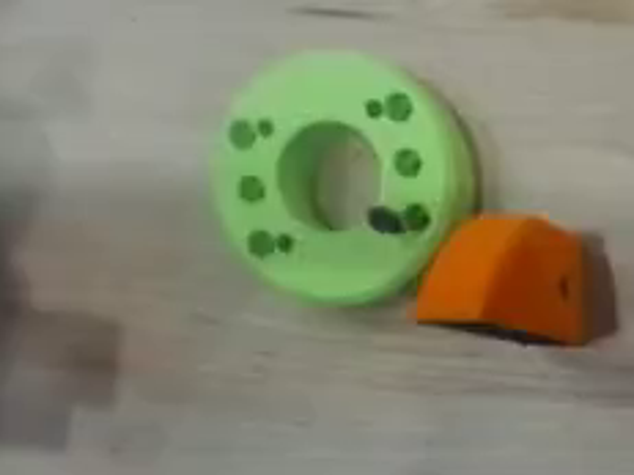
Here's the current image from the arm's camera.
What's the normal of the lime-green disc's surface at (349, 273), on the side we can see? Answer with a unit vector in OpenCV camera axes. x=-0.53, y=-0.15, z=-0.84
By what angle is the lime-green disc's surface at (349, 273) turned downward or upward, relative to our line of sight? 9 degrees up
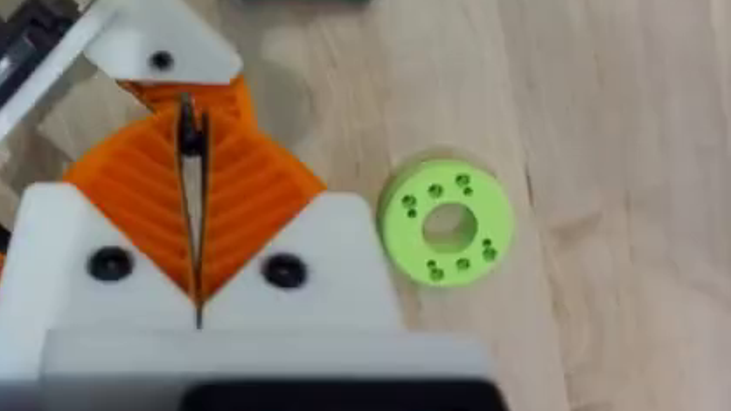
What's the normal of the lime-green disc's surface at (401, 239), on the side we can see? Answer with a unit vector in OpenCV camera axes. x=0.27, y=0.31, z=-0.91
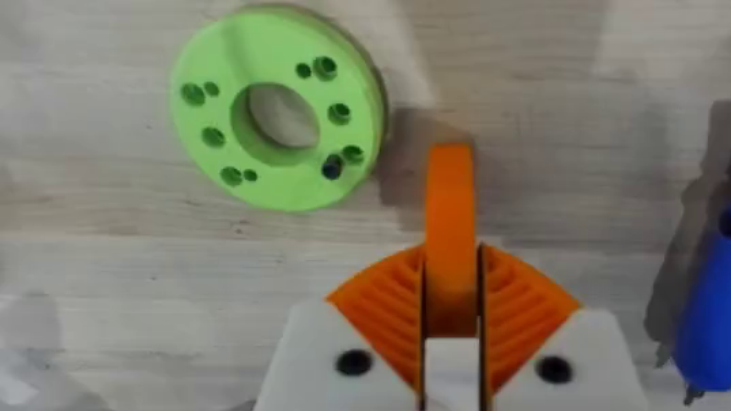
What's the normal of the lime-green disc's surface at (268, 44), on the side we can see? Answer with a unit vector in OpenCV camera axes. x=-0.15, y=0.50, z=-0.85
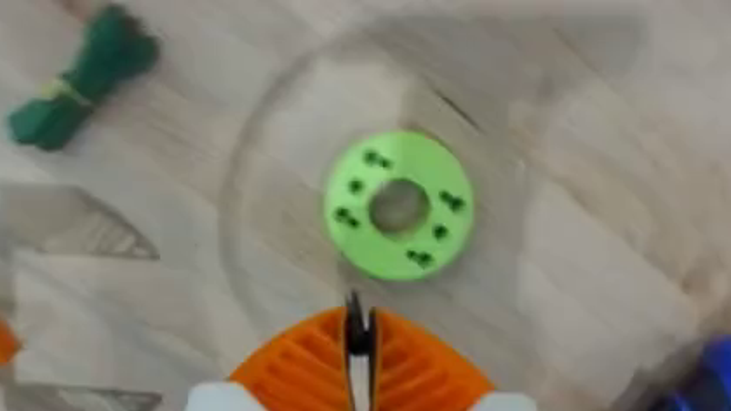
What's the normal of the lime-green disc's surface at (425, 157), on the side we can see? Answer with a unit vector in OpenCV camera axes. x=0.01, y=0.17, z=-0.98
